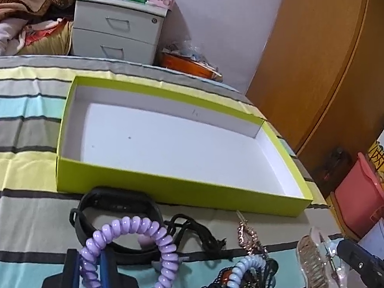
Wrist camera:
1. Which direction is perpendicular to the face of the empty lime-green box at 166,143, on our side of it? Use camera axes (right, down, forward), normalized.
[0.41, -0.75, -0.51]
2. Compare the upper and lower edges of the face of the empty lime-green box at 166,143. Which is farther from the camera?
Upper.
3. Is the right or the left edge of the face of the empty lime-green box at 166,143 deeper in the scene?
Right.
